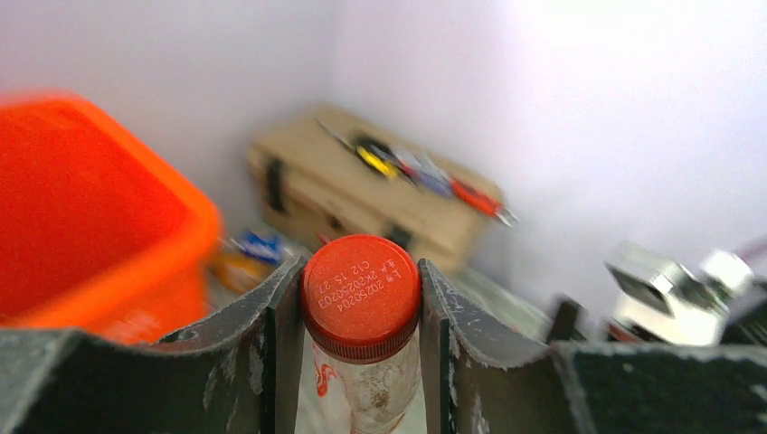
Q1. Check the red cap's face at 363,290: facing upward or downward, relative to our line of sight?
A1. Upward.

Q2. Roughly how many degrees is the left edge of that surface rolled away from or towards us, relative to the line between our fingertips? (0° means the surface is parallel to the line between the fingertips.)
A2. 2° towards us.

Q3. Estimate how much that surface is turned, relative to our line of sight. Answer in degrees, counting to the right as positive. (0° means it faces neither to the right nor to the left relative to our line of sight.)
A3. 0

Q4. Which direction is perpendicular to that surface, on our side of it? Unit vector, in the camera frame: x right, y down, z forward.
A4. [0.04, -0.51, -0.86]

